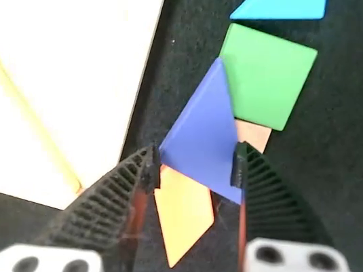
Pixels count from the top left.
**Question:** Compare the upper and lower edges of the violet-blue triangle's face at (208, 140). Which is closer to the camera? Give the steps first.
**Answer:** Normal (right, down, forward): [0.05, 0.40, -0.91]
Result: upper

